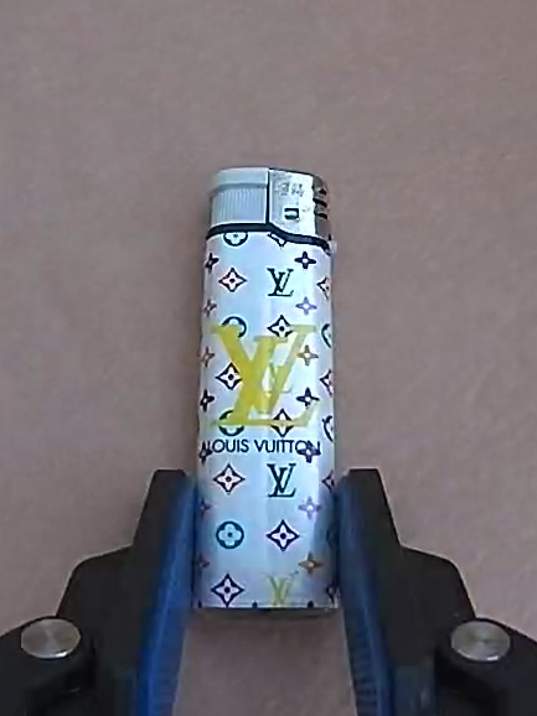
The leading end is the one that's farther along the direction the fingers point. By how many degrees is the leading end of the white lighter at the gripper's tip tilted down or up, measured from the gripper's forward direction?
Up by 48 deg
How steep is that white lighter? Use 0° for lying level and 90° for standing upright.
1 deg
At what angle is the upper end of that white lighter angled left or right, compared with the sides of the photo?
0 deg
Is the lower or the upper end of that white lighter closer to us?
The lower end
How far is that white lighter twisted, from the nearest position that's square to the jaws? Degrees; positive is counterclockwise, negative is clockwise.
0
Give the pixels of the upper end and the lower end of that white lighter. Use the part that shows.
265,169 and 264,611
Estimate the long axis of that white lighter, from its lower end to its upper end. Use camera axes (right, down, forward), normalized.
[0.00, -0.92, 0.39]
